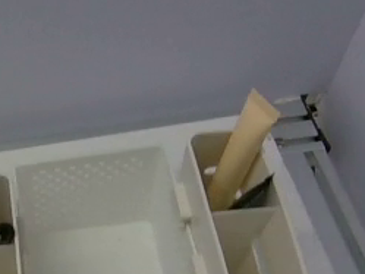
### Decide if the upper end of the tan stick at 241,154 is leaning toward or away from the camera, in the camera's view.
Toward.

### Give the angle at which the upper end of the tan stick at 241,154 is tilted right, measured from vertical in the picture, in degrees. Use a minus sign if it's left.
24

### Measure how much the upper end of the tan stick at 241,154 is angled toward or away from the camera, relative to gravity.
17° away.

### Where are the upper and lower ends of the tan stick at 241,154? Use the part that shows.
268,92 and 216,211

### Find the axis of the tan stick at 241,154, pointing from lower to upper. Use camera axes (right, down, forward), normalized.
[0.24, -0.85, -0.48]

